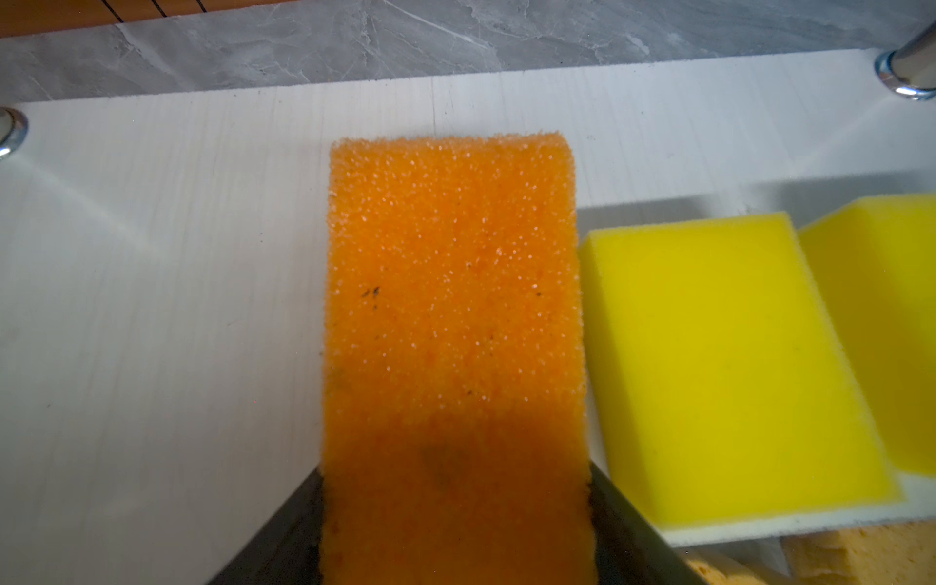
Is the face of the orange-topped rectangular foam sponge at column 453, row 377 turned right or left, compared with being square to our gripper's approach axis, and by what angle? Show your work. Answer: Normal (right, down, forward): [0.01, -0.14, -0.99]
Fingers: [-0.04, -0.46, 0.89]
Result: left by 3°
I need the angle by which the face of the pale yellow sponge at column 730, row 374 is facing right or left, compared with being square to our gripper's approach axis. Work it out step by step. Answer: Normal (right, down, forward): [0.03, -0.29, -0.96]
Fingers: [-0.04, -0.46, 0.89]
Result: left by 1°
